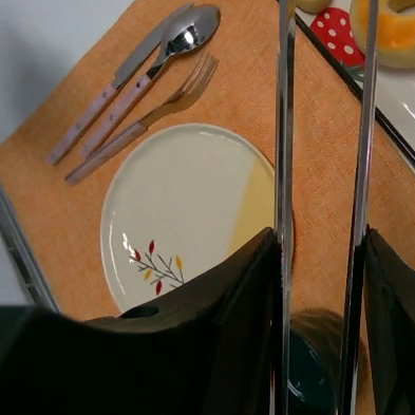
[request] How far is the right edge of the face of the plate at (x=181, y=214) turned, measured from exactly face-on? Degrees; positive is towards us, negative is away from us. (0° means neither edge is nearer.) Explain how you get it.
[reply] Normal (right, down, forward): x=-0.58, y=-0.02, z=-0.82
Result: 39
